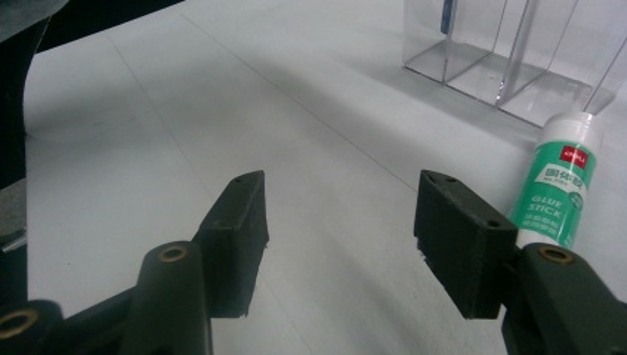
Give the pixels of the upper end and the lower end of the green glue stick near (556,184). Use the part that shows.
(581,112) and (533,251)
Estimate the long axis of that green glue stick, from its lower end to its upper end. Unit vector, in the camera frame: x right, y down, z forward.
(0.59, -0.66, 0.46)
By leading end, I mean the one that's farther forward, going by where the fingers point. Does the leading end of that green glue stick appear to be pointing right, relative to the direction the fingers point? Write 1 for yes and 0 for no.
1
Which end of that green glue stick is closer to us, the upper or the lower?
lower
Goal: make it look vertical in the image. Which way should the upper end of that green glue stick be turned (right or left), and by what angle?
turn it left by 19 degrees
